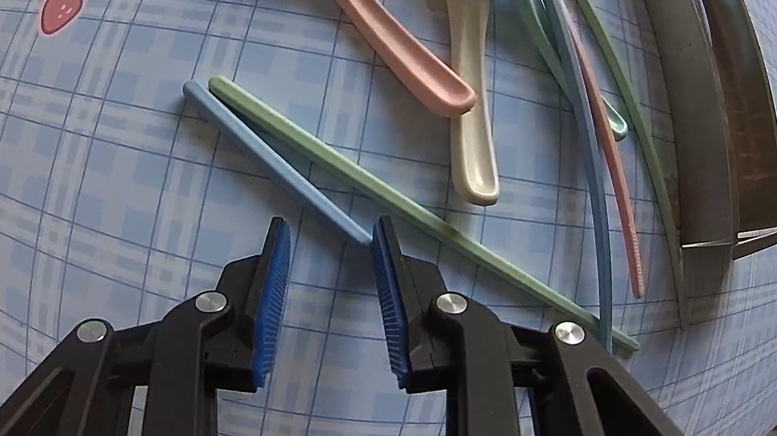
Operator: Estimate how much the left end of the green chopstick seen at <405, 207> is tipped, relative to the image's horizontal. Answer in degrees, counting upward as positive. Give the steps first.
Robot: Ends: left <210, 80>; right <600, 326>
Result: 32
